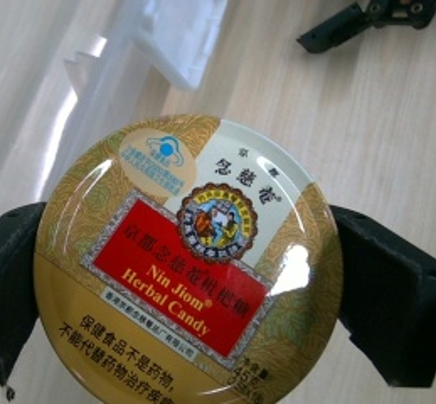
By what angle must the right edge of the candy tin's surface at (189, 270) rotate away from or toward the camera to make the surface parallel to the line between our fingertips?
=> 0 degrees
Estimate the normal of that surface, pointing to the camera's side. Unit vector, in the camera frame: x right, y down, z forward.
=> (0.18, -0.10, -0.98)
